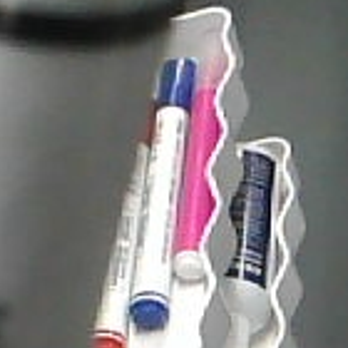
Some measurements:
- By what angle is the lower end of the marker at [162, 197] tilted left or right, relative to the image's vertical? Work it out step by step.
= Ends: lower [146, 329]; upper [180, 58]
Result: 7° left
